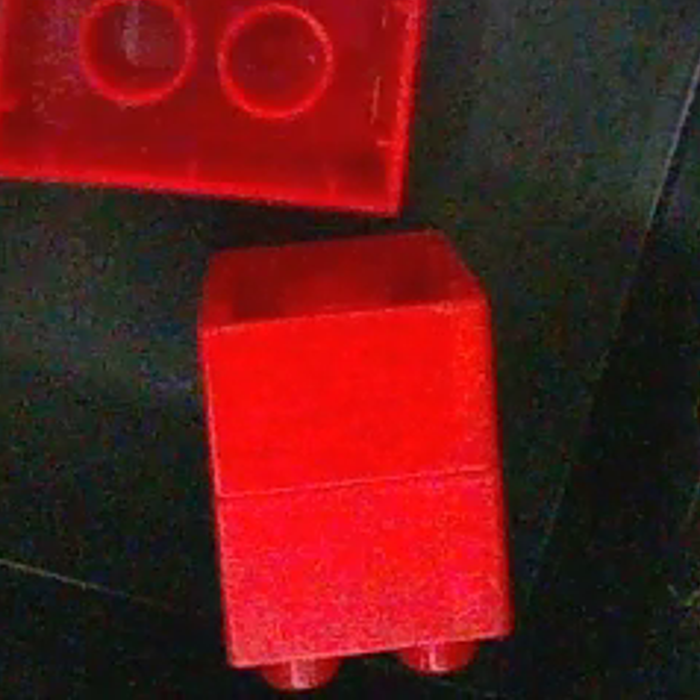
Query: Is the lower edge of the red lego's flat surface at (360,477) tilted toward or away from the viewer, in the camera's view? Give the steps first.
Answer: Normal (right, down, forward): [0.06, 0.29, -0.96]
Result: Away
